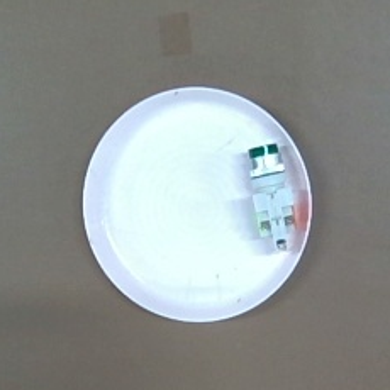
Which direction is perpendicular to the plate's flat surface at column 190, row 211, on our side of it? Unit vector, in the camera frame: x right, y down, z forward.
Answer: (-0.09, 0.03, -1.00)
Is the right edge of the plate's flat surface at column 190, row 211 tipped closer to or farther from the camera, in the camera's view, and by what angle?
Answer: 6 deg closer to the camera
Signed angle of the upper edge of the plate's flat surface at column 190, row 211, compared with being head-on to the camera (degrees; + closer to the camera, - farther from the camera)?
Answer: 3
